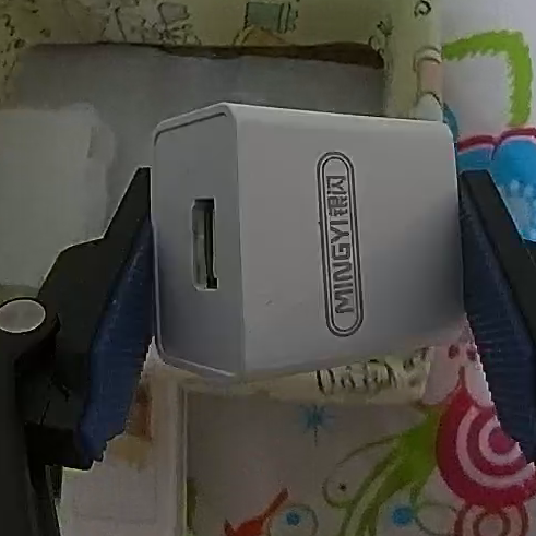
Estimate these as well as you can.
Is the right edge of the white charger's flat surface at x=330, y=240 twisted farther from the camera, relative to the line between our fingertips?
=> yes
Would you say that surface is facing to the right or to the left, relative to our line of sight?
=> right
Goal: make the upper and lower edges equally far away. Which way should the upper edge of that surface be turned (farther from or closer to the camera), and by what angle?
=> turn it 8° closer to the camera
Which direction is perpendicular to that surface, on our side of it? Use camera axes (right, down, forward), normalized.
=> [0.48, -0.07, -0.87]
